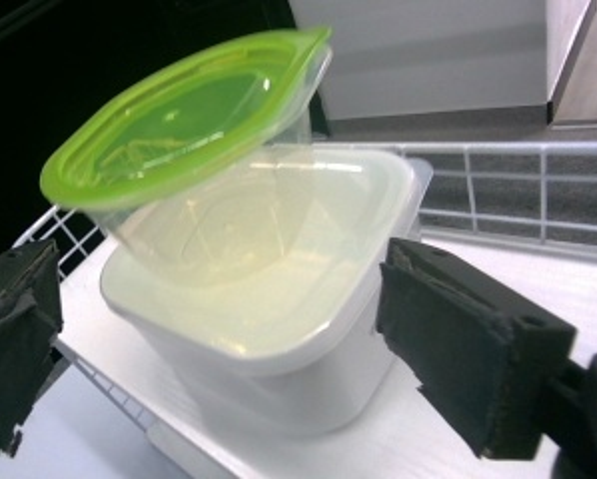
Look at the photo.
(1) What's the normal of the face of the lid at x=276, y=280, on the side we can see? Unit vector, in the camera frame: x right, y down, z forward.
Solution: [-0.26, -0.72, -0.64]
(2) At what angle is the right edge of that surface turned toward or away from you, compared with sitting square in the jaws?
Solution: toward by 25 degrees
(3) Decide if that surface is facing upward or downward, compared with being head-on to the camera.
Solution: up
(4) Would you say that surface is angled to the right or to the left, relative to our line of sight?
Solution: left
